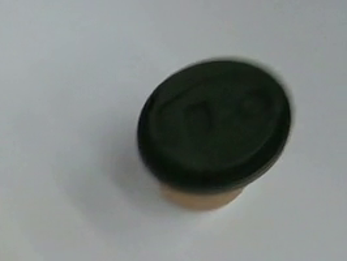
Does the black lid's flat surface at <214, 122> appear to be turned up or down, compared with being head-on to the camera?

up

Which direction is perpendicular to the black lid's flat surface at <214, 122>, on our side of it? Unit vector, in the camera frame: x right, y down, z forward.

(0.05, -0.46, -0.89)

